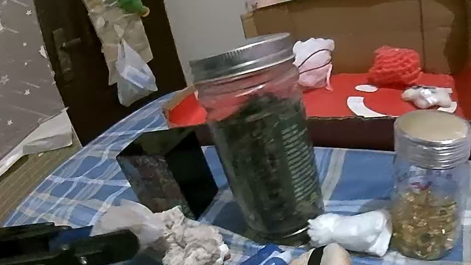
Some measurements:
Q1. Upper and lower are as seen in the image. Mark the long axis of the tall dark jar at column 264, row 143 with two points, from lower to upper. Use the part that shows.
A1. column 287, row 247 and column 245, row 39

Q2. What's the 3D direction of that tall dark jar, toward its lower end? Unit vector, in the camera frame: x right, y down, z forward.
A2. [0.23, 0.91, 0.36]

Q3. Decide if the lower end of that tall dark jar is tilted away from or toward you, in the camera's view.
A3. Away from me.

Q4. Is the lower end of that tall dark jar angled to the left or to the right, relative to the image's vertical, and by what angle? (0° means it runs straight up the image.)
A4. To the right by 11 degrees.

